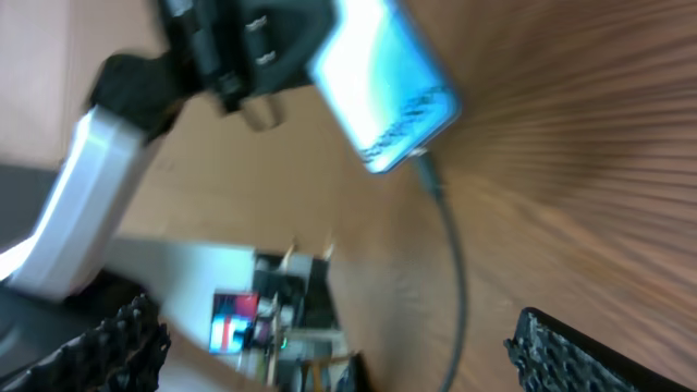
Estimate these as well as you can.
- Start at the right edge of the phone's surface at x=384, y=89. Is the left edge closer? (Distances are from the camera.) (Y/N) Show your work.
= Normal (right, down, forward): [-0.74, 0.33, -0.59]
Result: N
